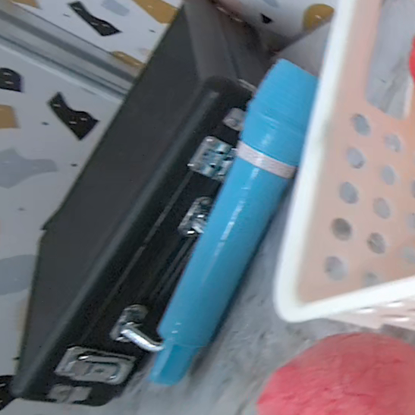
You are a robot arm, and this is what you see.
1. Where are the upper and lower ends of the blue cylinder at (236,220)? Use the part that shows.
(302,69) and (164,384)
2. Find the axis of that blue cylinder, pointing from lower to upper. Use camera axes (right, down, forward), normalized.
(0.36, -0.90, -0.25)
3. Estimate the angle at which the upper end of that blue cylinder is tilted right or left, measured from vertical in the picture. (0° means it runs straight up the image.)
24° right
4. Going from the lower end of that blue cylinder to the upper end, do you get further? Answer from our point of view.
No
